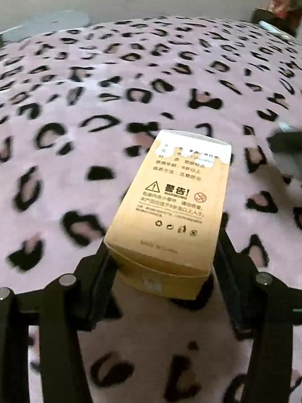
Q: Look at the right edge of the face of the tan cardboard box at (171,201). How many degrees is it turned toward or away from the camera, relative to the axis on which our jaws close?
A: Away by 4 degrees
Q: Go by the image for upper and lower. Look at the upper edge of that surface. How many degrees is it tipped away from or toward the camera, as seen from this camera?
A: Away by 30 degrees
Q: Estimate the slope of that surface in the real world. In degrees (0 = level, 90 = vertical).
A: 4 degrees
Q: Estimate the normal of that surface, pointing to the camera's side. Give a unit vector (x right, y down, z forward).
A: [0.03, -0.50, -0.86]
